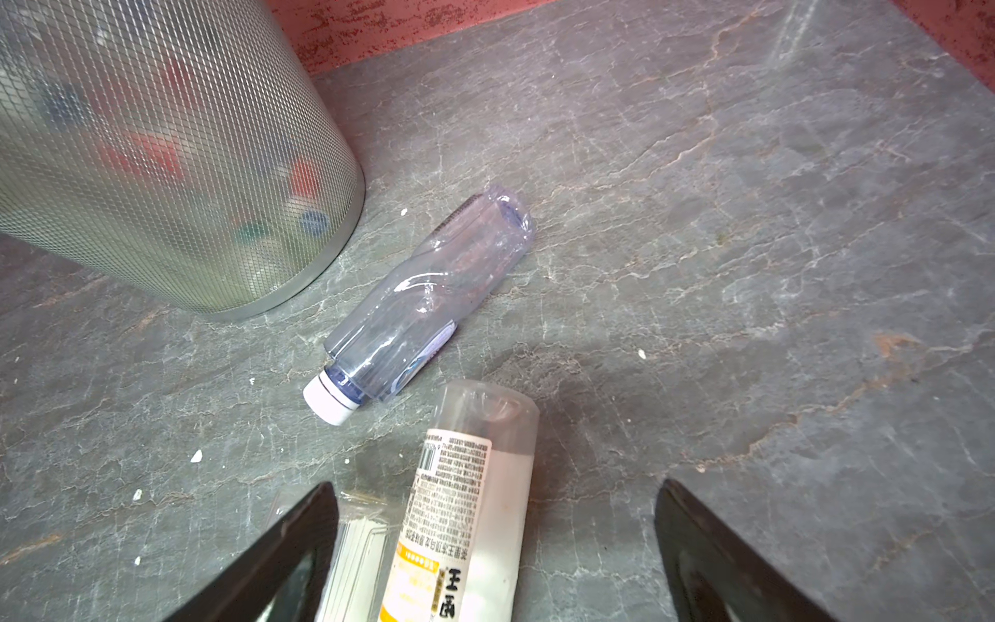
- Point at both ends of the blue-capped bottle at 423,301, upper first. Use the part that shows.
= 518,197 and 319,416
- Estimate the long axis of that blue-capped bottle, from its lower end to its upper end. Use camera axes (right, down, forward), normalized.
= x=0.65, y=-0.73, z=0.21
